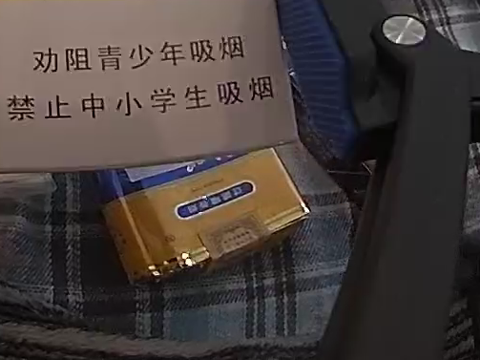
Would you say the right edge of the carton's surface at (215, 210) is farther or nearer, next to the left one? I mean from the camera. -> farther
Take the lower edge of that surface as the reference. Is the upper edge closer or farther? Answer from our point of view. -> farther
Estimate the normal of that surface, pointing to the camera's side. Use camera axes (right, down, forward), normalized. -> x=0.37, y=-0.26, z=-0.89
